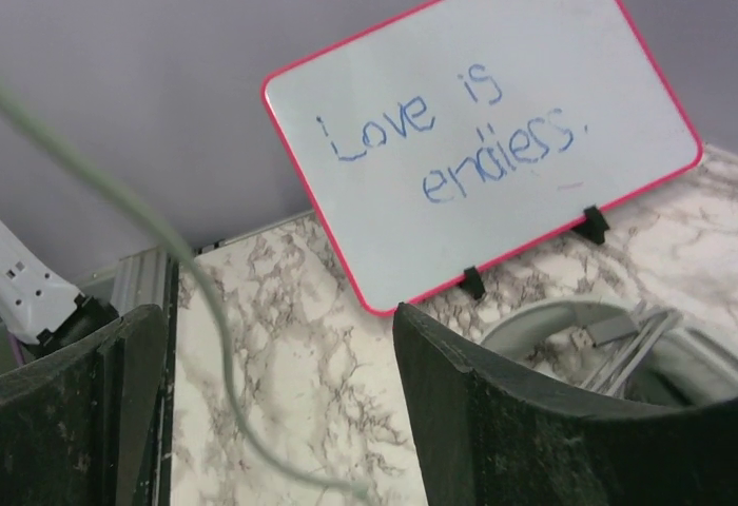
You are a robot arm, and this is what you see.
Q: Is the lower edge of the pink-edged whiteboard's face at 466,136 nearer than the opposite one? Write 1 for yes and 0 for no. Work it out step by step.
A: Normal (right, down, forward): (0.15, -0.09, -0.98)
Result: 1
